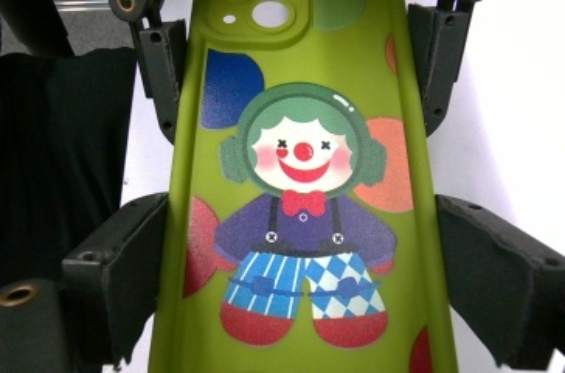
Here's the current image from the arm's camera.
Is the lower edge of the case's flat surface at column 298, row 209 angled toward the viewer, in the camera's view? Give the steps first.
Normal (right, down, forward): [0.04, -0.31, -0.95]
Result: yep
